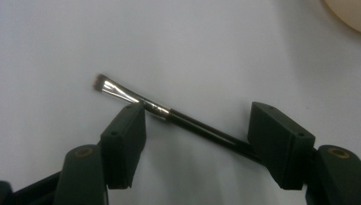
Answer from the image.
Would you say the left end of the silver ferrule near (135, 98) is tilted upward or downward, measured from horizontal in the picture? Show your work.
Ends: left (99, 82); right (168, 114)
Result: Up
